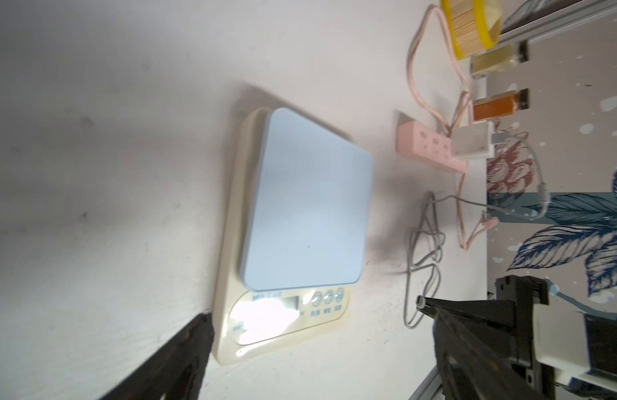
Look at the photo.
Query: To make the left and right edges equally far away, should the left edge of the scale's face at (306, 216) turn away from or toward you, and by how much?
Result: Turn it 38° away from me.
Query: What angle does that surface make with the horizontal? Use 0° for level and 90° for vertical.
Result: 1°.
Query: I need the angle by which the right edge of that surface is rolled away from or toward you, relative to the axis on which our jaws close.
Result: 41° away.
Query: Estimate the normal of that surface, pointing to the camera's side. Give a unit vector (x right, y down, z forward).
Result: x=0.62, y=0.03, z=-0.79
